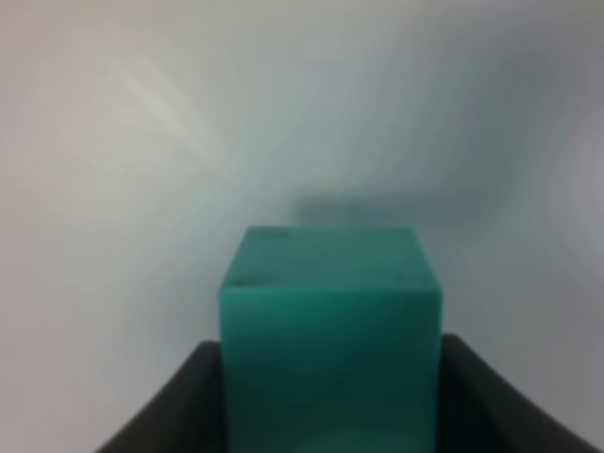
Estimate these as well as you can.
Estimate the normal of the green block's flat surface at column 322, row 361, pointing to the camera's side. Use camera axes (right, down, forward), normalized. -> (0.01, 0.22, -0.98)
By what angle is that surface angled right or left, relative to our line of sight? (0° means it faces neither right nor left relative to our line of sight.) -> right by 3 degrees
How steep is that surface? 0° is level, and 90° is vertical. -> 3 degrees
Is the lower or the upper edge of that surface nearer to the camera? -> the upper edge
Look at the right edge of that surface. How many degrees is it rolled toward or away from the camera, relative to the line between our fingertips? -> toward the camera by 1 degree
